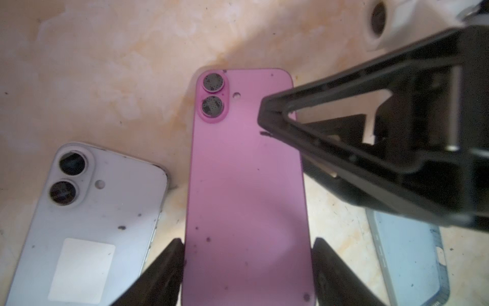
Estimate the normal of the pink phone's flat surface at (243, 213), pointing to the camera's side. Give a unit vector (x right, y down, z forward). [-0.02, -0.30, -0.96]
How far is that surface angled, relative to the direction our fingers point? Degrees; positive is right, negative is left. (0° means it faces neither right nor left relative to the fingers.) -1
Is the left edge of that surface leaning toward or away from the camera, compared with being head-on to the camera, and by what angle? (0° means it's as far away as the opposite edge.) 1° away
